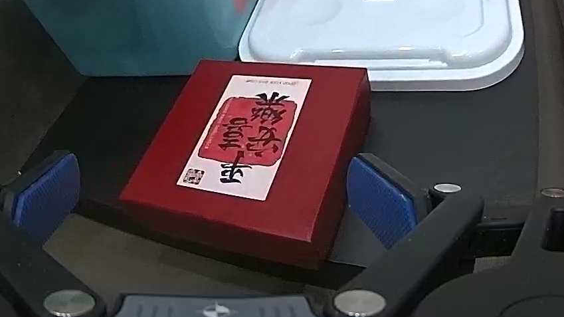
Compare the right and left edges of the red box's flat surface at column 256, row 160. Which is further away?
the left edge
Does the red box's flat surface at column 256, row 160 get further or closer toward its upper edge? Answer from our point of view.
further
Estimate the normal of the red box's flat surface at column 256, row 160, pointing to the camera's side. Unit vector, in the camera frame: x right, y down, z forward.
x=-0.23, y=-0.57, z=-0.79
